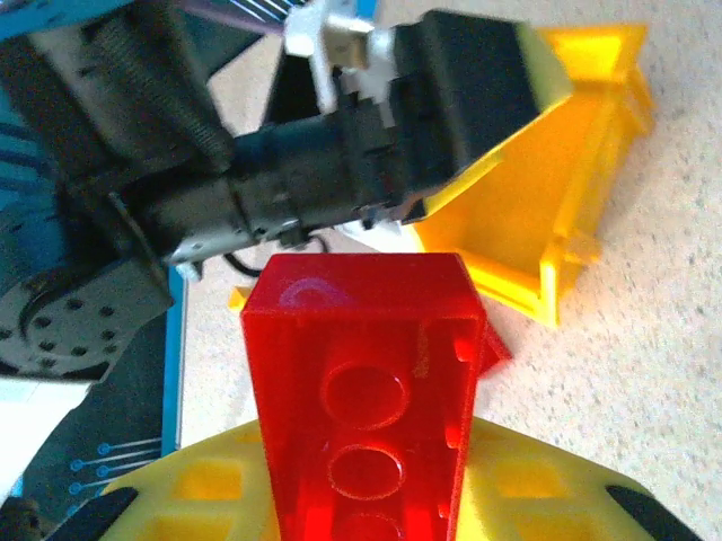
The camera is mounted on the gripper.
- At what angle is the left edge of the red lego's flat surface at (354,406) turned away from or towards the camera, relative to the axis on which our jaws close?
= away by 1 deg
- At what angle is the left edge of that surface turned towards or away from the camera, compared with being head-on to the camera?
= away by 3 deg
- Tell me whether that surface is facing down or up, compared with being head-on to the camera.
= down
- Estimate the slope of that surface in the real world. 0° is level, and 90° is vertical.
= 49 deg
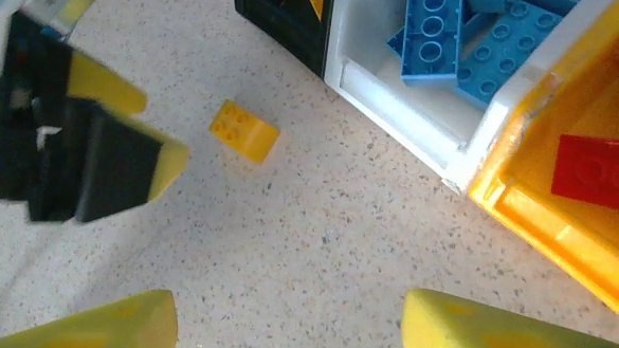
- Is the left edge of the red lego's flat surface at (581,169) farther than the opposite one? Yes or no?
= yes
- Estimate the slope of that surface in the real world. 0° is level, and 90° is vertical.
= 34 deg
